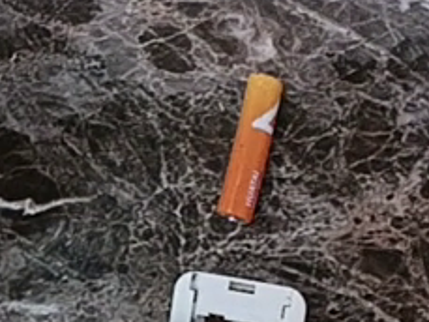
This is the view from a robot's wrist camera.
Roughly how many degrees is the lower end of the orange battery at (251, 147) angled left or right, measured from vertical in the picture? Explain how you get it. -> Ends: lower (233, 219); upper (267, 75)
Result: 13° left
